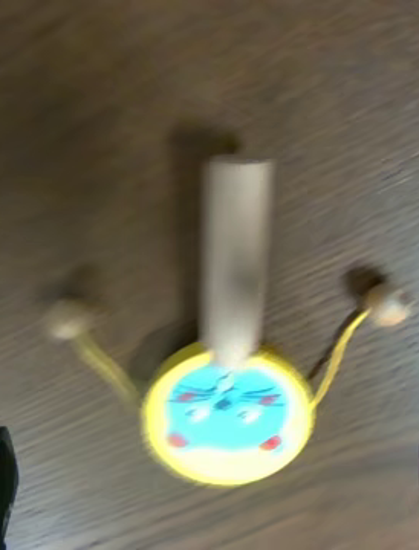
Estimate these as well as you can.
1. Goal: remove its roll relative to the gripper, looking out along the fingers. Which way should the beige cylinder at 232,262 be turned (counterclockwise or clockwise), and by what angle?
0 degrees
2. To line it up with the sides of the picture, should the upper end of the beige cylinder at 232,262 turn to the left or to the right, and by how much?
turn it 1 degree left
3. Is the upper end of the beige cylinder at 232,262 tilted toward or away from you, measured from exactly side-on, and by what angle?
13 degrees toward
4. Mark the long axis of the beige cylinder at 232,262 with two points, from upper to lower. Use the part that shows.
235,156 and 229,367
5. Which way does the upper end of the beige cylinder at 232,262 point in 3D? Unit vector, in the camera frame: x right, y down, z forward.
[0.01, -0.97, -0.24]
